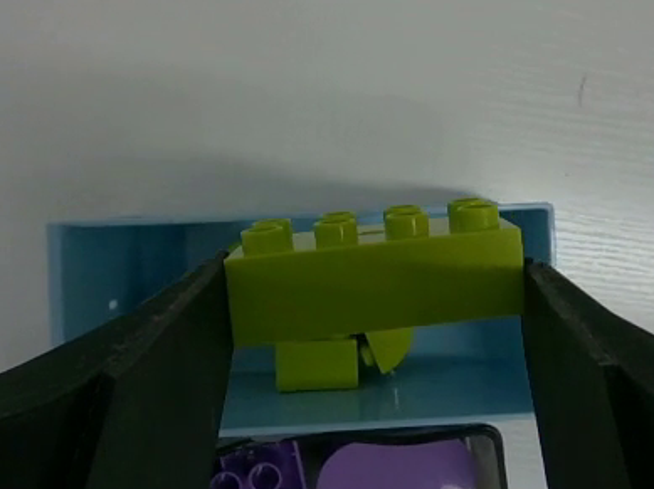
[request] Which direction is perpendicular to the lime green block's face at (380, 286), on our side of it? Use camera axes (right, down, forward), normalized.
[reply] [-0.06, 0.23, -0.97]
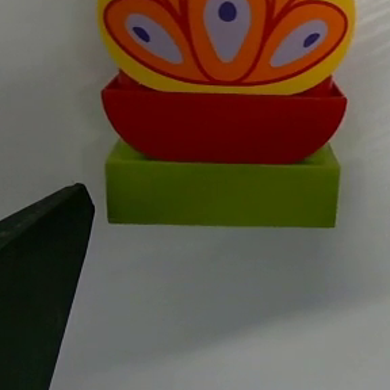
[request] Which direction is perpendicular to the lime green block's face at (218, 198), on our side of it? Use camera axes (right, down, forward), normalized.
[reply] [-0.09, 0.43, -0.90]
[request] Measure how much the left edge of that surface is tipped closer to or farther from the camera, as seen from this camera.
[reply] 3 degrees farther
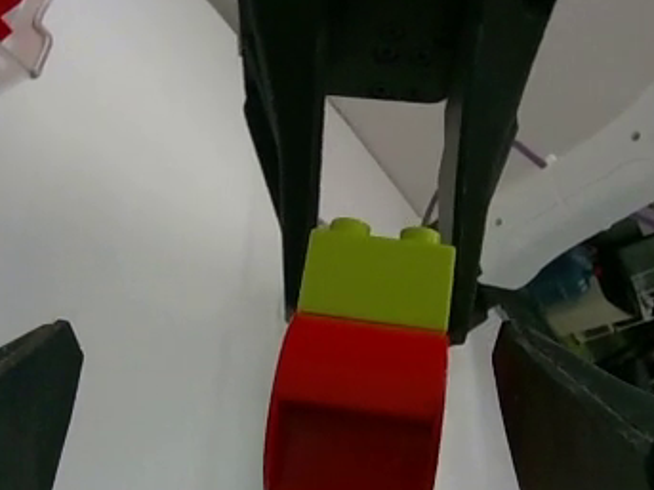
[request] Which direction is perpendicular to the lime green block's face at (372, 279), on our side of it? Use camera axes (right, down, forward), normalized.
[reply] [0.01, -0.34, -0.94]
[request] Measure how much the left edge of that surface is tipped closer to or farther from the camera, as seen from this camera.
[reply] 4 degrees closer
